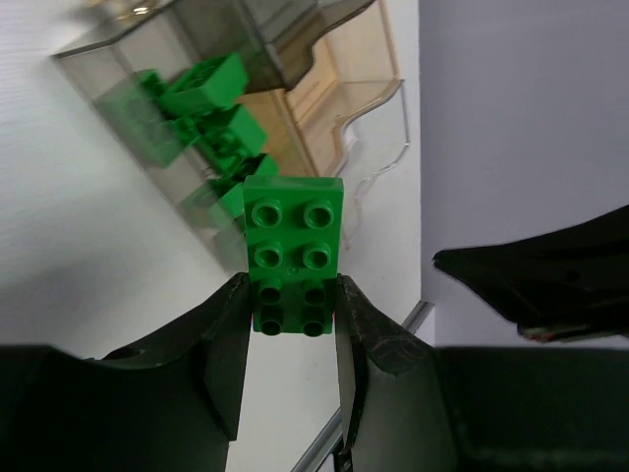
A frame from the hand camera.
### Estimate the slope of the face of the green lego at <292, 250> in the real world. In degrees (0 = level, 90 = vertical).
55 deg.

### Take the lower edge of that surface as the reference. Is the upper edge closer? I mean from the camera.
Yes.

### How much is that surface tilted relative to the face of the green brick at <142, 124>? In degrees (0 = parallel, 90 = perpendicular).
45 deg.

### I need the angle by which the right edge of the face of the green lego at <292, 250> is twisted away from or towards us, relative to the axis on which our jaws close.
1 deg away from us.

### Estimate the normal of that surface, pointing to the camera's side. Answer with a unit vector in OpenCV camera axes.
[0.02, 0.51, -0.86]

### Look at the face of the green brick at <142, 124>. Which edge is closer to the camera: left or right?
The right edge.

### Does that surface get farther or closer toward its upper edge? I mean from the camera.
Closer.

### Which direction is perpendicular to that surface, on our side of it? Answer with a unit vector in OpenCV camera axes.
[-0.55, 0.73, -0.40]

